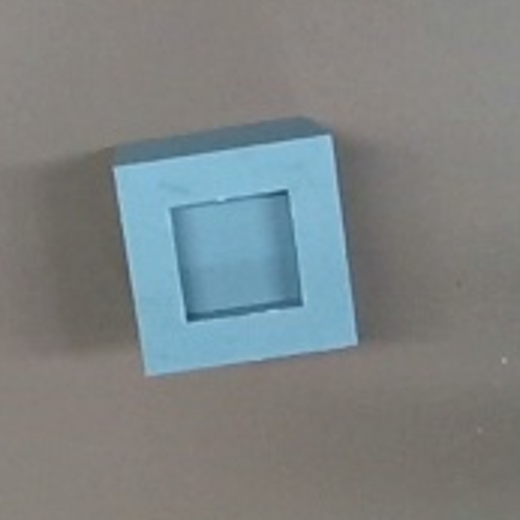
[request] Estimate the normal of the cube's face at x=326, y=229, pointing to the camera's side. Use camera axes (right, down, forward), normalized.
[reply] (0.11, 0.21, -0.97)
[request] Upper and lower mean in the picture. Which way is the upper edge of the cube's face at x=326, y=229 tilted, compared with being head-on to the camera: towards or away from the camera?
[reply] Towards.
